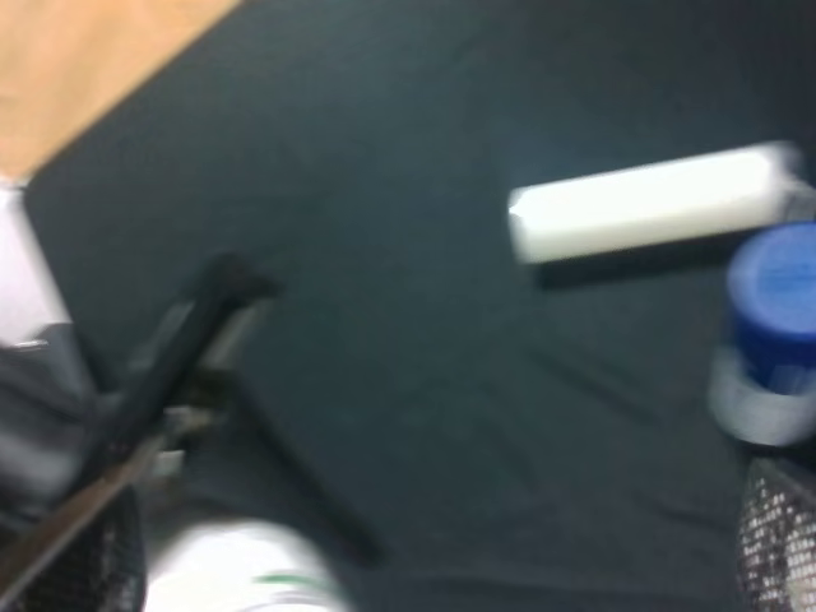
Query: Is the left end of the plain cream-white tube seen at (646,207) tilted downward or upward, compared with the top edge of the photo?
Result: down
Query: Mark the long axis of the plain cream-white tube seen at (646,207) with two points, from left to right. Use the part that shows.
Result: (511,233) and (799,177)
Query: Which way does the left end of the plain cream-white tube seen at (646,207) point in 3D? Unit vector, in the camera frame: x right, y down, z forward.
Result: (-0.97, 0.17, 0.19)
